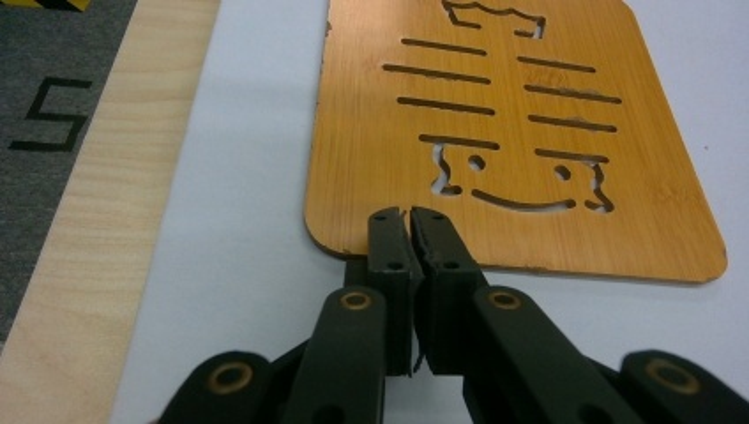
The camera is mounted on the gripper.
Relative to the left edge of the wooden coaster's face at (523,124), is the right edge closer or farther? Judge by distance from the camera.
farther
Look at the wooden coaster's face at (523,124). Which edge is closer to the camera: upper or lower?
the lower edge
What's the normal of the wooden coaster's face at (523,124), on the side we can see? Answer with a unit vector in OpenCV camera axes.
[0.14, -0.43, -0.89]
